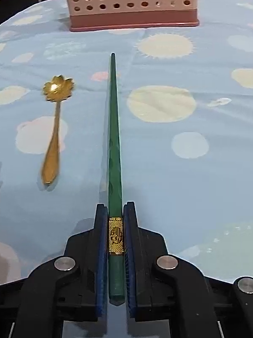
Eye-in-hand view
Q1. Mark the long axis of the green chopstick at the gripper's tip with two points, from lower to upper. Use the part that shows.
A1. x=117, y=304 and x=111, y=53

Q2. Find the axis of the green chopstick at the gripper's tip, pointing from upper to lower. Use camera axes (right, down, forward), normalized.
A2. x=0.05, y=0.68, z=-0.73

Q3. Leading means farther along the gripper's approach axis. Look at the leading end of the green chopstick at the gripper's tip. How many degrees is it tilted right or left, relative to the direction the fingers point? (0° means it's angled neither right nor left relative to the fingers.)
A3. Left by 1°.

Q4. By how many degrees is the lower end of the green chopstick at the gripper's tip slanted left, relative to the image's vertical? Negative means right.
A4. -1

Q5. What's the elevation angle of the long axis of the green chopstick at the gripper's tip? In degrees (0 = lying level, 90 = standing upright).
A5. 7°.

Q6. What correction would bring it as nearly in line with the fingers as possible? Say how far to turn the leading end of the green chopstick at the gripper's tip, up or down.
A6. Turn it down by 24°.

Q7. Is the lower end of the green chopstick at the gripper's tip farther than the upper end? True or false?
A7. False.

